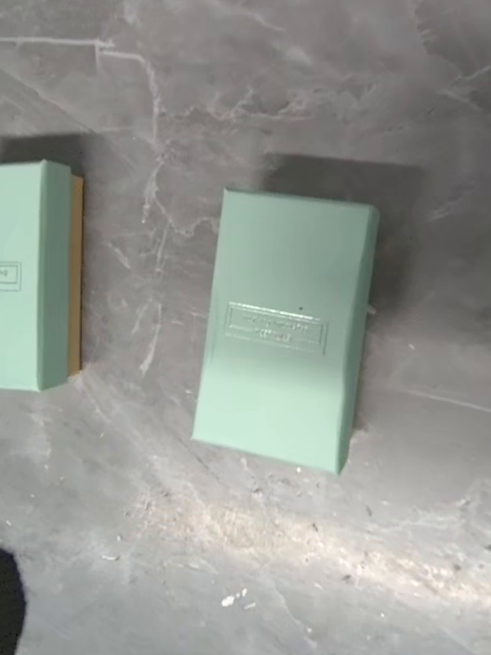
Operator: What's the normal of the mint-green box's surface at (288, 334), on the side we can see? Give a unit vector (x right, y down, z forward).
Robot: x=-0.31, y=0.03, z=-0.95
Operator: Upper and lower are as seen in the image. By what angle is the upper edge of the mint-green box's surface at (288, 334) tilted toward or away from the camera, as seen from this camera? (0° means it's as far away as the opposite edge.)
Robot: 2° toward
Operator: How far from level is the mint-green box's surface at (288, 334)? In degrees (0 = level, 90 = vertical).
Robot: 3°
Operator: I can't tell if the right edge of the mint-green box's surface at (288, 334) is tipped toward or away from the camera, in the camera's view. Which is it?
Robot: Toward
